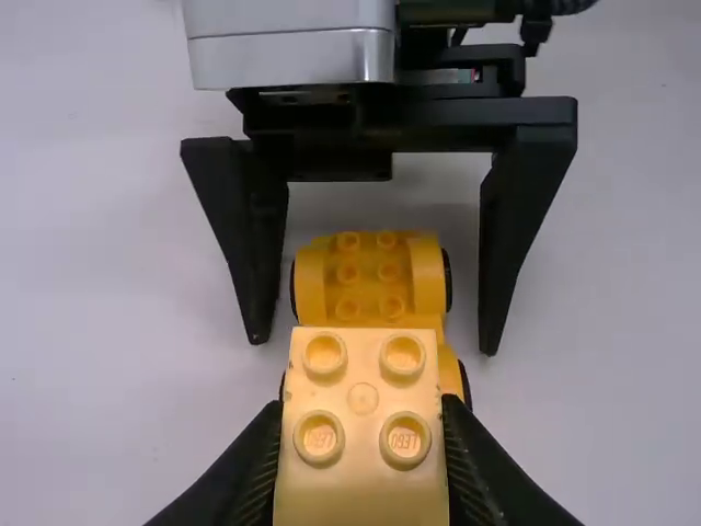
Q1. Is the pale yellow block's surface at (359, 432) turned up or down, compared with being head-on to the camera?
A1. up

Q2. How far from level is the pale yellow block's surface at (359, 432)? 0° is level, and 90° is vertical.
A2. 5 degrees

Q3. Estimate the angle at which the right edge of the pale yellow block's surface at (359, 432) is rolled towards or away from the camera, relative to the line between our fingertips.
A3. 1 degree towards the camera

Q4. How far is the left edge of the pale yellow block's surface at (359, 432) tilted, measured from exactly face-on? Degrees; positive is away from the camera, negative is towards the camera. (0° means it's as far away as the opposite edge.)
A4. 1

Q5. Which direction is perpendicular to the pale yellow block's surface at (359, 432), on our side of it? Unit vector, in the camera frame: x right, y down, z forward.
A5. (-0.04, -0.54, -0.84)

